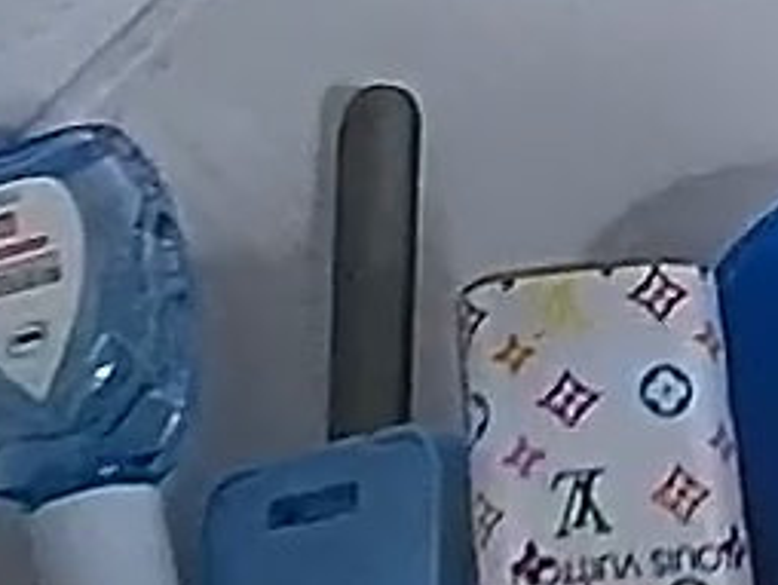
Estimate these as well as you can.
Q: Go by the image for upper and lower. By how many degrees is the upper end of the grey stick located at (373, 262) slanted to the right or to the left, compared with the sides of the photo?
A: 1° right.
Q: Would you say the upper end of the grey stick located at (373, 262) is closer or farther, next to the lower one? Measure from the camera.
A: Farther.
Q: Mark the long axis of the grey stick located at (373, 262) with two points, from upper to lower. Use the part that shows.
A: (378, 83) and (370, 440)
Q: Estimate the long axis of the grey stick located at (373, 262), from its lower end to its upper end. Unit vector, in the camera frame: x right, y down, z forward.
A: [0.02, -0.96, 0.27]
